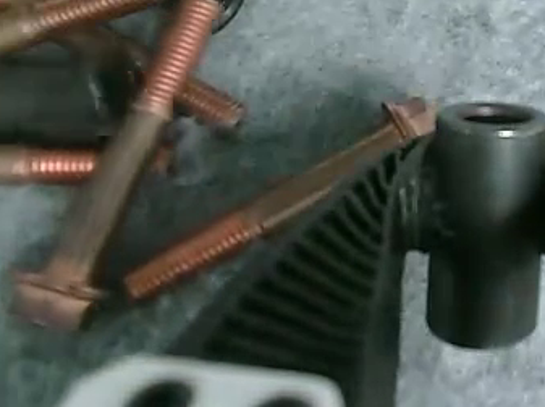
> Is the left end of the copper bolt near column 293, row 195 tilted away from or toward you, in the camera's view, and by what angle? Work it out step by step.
Ends: left column 129, row 297; right column 433, row 108
Axis, right to left (right, down, forward): x=-0.85, y=0.52, z=0.04
Result: 1° away from me
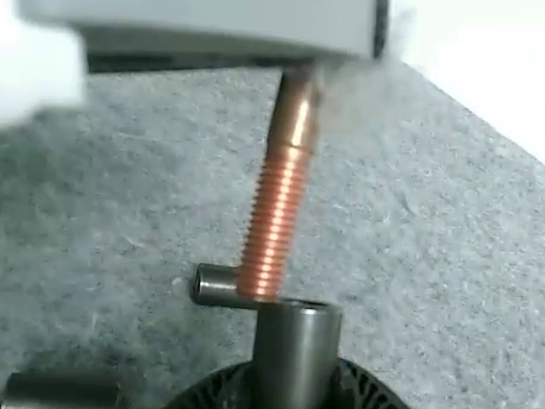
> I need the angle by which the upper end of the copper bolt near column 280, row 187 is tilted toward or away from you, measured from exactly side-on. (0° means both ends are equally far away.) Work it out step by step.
Ends: upper column 306, row 67; lower column 256, row 299
Axis, lower to upper (right, down, forward): x=0.22, y=-0.98, z=-0.01
Result: 2° away from me
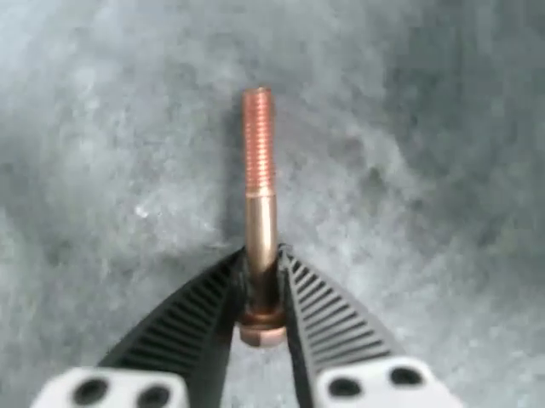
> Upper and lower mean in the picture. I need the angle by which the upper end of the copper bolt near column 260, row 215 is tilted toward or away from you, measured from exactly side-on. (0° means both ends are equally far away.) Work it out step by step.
Ends: upper column 258, row 87; lower column 263, row 345
Axis, lower to upper (right, down, forward): x=-0.02, y=-1.00, z=-0.04
Result: 4° toward me
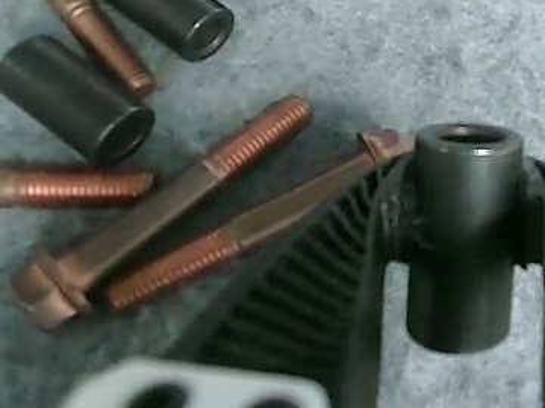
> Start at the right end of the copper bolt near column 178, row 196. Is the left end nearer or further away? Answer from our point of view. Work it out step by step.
Ends: left column 24, row 309; right column 307, row 102
Axis, right to left (right, down, forward): x=-0.75, y=0.62, z=-0.25
Result: nearer
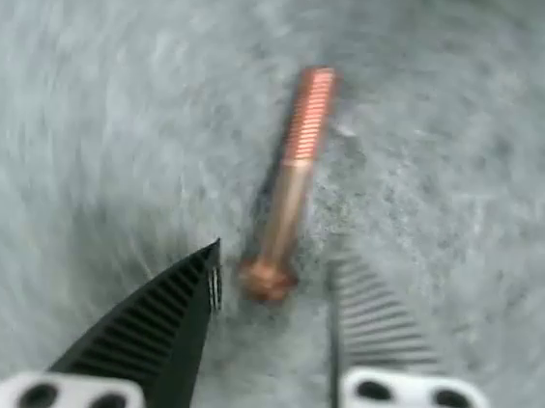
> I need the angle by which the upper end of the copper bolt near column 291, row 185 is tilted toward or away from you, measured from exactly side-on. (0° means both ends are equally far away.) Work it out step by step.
Ends: upper column 320, row 66; lower column 263, row 300
Axis, lower to upper (right, down, forward): x=0.21, y=-0.92, z=-0.32
Result: 17° toward me
